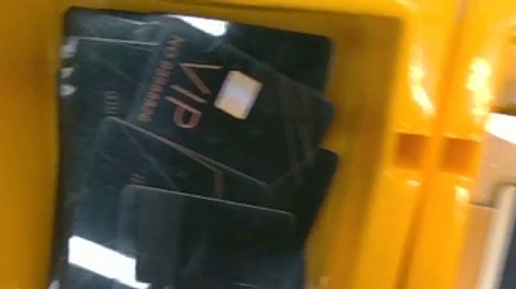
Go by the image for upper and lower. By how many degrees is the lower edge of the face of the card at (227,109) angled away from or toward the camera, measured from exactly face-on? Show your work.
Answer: Normal (right, down, forward): (-0.06, 0.04, -1.00)
Result: 0 degrees
